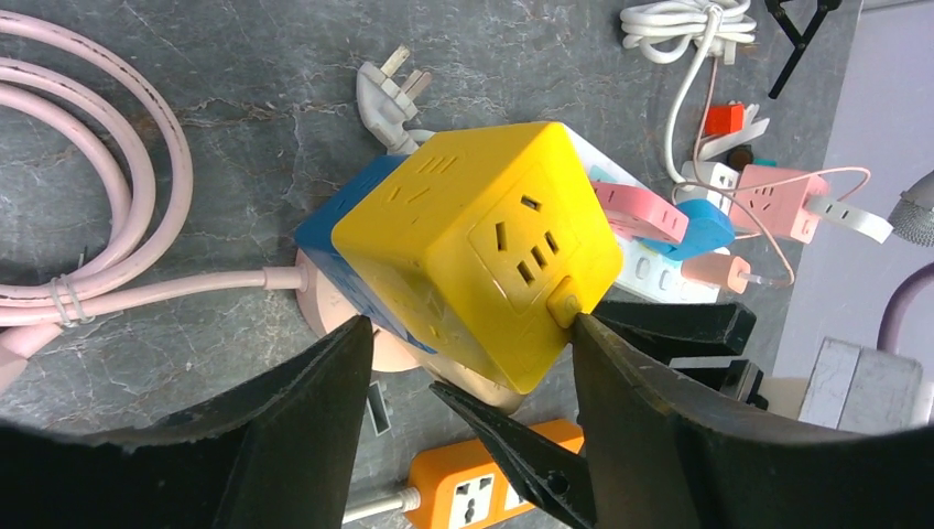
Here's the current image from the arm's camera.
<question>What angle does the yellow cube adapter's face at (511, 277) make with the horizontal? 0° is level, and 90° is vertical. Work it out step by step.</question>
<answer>Normal (right, down, forward): (0.57, 0.10, -0.82)
Up: (0.61, 0.19, -0.77)
Result: 6°.</answer>
